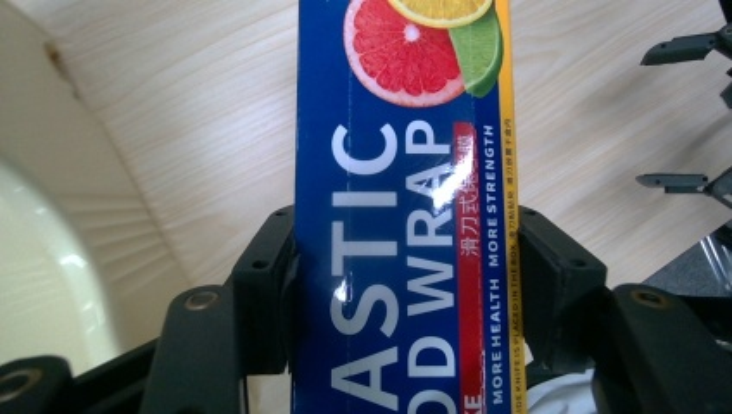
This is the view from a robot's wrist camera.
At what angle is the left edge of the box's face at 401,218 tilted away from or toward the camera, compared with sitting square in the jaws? 1° toward
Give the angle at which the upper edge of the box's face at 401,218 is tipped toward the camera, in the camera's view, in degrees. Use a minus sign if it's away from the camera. -5
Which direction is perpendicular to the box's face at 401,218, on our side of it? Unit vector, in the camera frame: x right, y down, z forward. (0.02, -0.12, -0.99)
